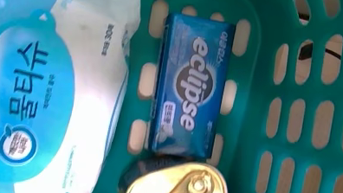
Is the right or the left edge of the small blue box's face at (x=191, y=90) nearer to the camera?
Left.
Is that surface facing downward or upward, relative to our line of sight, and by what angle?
4° up.
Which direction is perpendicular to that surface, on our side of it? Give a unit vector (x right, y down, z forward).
(0.23, -0.05, -0.97)
